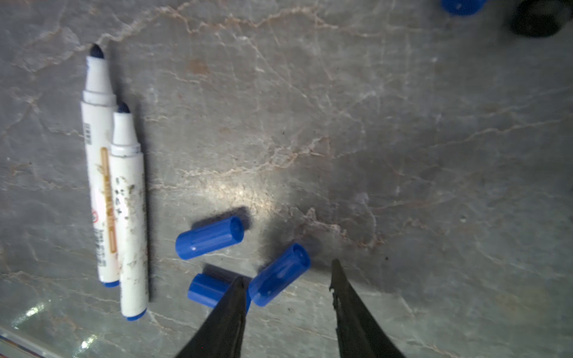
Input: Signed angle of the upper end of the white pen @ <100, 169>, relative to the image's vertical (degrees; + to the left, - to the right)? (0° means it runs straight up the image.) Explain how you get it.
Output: Ends: upper <92, 43>; lower <108, 288>
Result: 4
